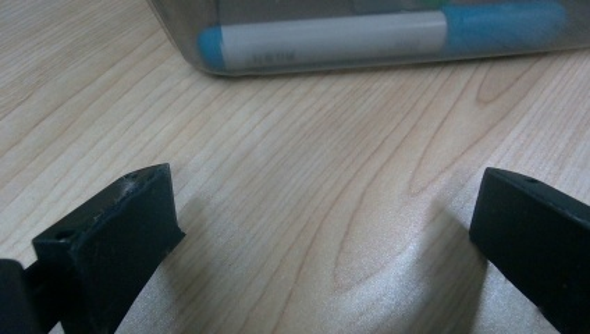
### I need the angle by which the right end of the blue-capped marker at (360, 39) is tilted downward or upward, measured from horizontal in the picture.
Upward by 5 deg

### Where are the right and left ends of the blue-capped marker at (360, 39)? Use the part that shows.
(566, 23) and (199, 52)

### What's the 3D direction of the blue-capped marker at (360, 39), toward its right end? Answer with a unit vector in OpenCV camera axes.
(0.99, -0.10, 0.05)

